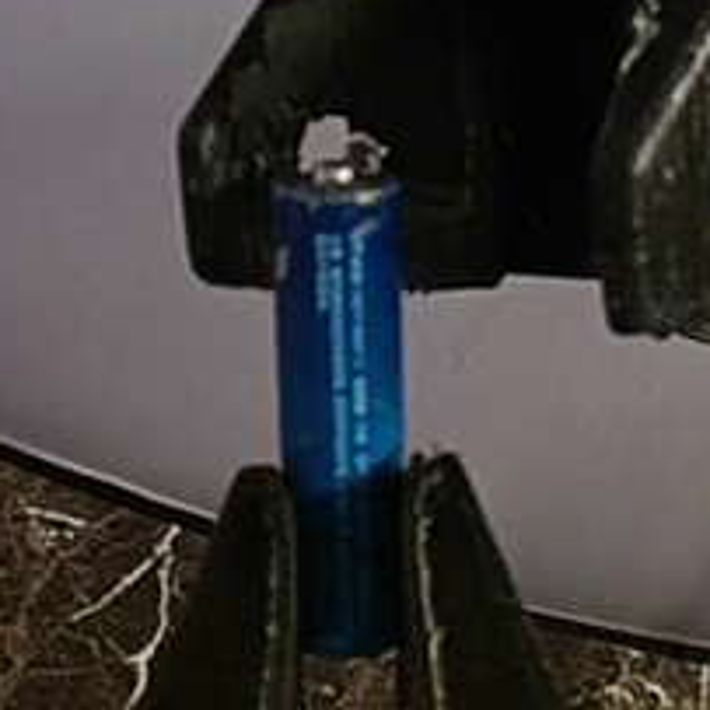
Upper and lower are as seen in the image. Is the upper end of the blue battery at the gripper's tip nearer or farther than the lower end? Nearer
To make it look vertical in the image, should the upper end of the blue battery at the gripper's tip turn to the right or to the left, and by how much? Turn it 1 degree to the right
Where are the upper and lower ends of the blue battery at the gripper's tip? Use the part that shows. (334,141) and (347,656)
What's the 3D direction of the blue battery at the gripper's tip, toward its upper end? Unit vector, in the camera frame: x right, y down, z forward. x=-0.02, y=-0.96, z=-0.26
